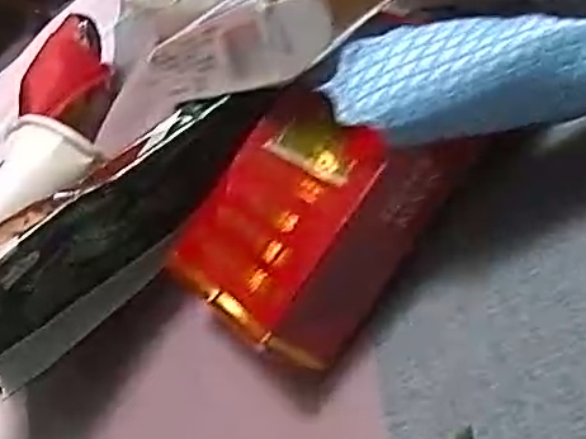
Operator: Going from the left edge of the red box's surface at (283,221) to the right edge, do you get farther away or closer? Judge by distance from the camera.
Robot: Closer
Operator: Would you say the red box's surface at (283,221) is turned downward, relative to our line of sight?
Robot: No
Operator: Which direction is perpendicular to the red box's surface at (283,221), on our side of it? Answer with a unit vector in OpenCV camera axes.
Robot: (-0.64, -0.44, -0.63)
